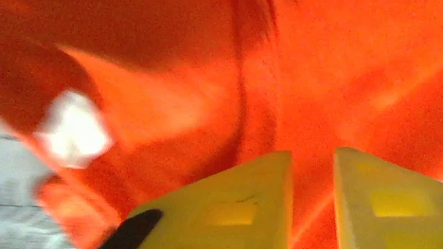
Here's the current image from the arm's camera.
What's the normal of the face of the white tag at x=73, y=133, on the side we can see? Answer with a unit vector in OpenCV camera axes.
x=0.17, y=0.41, z=-0.90
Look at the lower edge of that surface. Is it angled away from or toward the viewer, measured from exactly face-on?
away from the viewer
